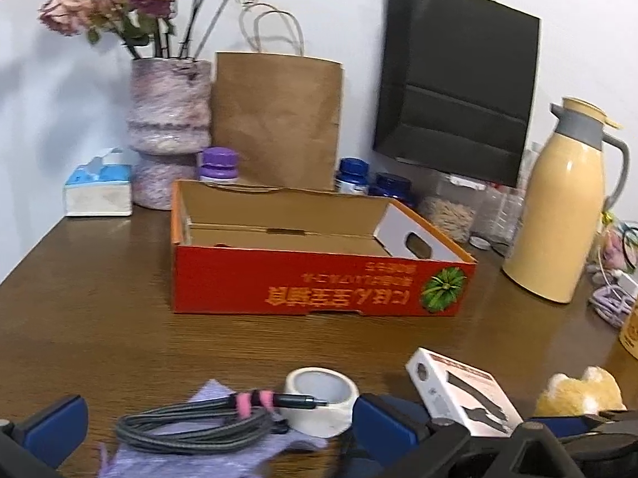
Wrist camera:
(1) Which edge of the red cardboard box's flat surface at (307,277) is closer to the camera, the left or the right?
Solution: left
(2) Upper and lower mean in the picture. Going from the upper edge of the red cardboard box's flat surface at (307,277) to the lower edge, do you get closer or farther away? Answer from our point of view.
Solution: farther away
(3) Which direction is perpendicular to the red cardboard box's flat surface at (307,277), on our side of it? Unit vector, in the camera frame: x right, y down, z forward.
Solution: [0.29, 0.43, -0.85]
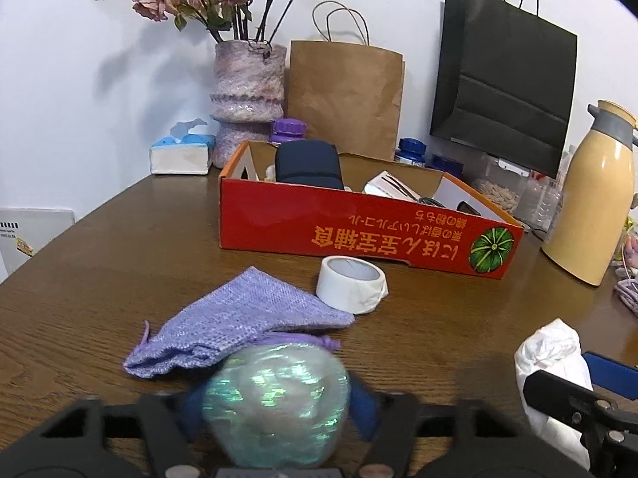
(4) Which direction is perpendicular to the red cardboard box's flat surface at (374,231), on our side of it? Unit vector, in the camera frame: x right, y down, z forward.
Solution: [0.09, 0.48, -0.87]
